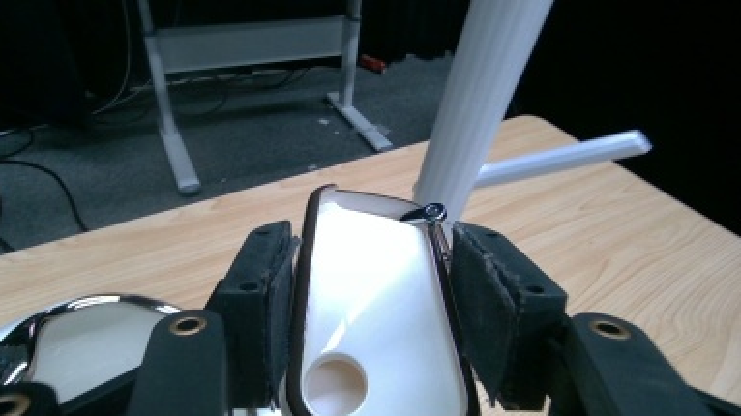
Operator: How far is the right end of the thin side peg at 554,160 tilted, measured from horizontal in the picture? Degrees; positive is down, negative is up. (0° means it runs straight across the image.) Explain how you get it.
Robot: Ends: right 650,139; left 475,178
Result: -13
